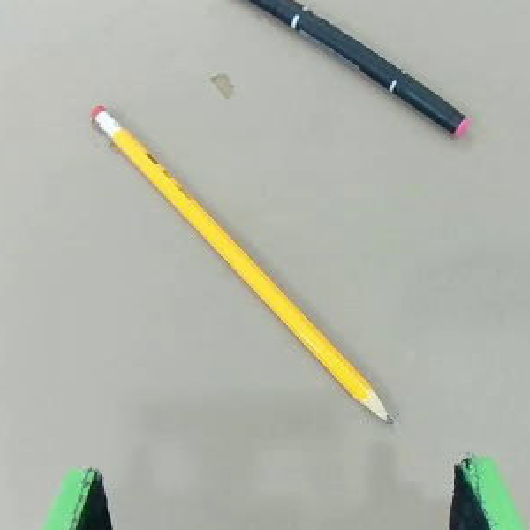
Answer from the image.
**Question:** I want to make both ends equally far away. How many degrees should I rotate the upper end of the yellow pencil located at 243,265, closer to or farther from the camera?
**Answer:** Turn it closer to the camera by 16°.

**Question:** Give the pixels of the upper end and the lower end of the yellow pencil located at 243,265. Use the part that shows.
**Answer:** 95,109 and 390,421

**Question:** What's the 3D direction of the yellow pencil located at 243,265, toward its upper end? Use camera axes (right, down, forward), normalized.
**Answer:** x=-0.67, y=-0.71, z=0.22

